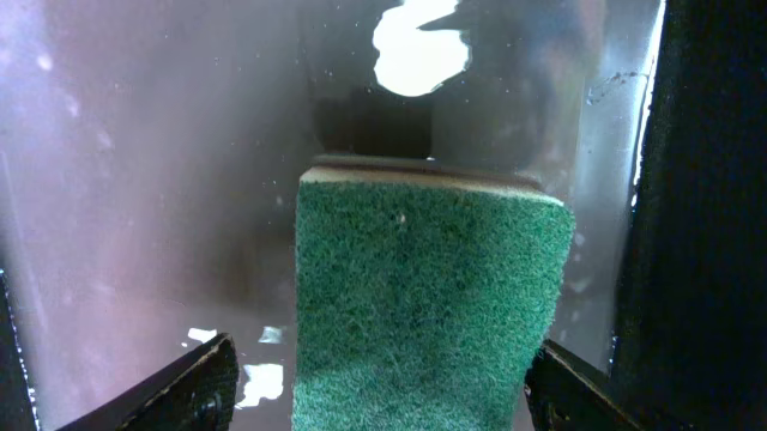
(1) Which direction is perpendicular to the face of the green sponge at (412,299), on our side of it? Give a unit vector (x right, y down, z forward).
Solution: x=0.01, y=0.24, z=-0.97
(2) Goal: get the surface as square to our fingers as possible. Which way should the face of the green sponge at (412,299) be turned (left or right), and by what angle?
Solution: 0°
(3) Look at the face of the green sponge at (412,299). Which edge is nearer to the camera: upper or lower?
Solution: the upper edge
